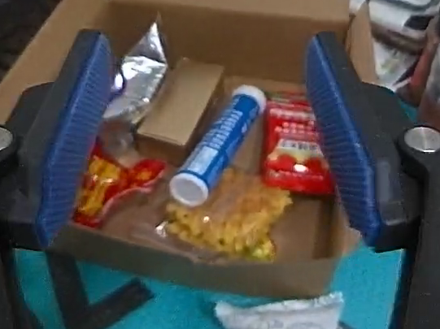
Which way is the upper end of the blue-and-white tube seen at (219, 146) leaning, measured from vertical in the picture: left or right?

Right

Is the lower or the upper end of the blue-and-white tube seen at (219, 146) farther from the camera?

The upper end

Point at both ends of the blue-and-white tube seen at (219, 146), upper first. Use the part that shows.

(255, 87) and (180, 203)

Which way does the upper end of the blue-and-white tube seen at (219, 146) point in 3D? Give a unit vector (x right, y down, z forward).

x=0.34, y=-0.58, z=0.74

